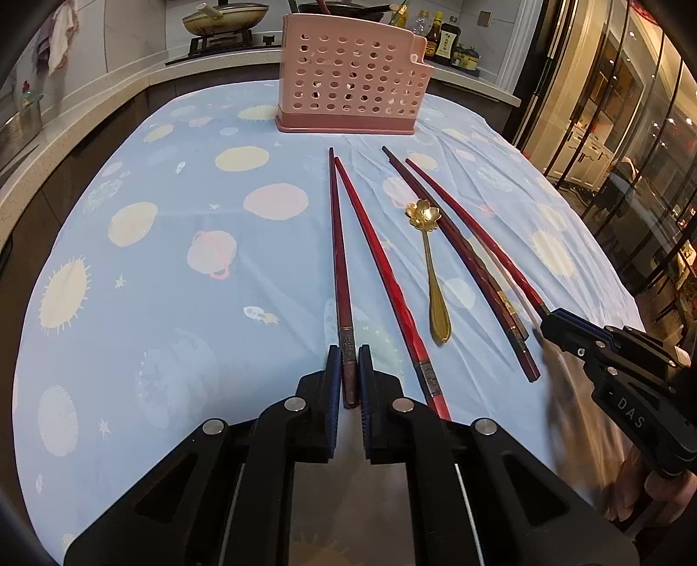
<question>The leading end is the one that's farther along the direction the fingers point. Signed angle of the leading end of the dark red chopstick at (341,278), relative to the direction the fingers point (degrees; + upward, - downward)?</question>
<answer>40</answer>
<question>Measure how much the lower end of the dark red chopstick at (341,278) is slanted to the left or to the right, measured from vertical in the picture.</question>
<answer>5° right</answer>
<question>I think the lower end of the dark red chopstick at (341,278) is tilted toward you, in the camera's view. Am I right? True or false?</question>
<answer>true</answer>
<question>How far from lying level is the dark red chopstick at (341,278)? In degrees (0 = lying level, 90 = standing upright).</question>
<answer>0°</answer>
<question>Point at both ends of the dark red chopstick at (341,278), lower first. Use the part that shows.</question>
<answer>(353,408) and (330,148)</answer>
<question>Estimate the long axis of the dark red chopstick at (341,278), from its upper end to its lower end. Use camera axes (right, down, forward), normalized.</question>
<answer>[0.09, 0.82, -0.56]</answer>
